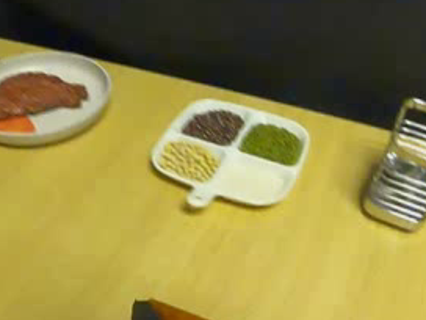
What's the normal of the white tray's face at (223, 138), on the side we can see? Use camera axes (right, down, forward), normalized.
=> [0.04, -0.75, -0.66]
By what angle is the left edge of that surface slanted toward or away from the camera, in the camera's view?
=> 4 degrees toward
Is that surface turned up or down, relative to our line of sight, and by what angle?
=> 51 degrees up
